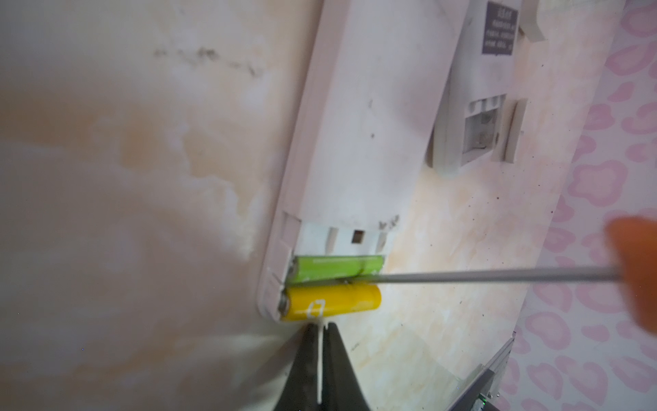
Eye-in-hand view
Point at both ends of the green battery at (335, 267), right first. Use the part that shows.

(384, 263) and (286, 270)

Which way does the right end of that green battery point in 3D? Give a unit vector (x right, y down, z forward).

x=0.78, y=0.10, z=0.62

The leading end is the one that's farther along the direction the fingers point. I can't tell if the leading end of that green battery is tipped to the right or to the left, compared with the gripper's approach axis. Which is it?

right

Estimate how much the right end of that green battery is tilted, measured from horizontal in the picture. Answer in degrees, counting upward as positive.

4

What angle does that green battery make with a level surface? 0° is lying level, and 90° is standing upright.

3°

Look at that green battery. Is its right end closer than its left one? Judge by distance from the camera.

nope

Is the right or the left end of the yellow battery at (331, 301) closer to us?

left

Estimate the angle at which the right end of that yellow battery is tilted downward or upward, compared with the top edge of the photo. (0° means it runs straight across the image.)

6° up

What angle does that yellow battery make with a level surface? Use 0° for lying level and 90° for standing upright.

6°

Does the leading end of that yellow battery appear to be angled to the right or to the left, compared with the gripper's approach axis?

right

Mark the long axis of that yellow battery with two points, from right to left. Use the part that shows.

(381, 296) and (281, 306)

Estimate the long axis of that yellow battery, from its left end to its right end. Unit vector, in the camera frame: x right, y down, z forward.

x=0.80, y=0.14, z=0.58

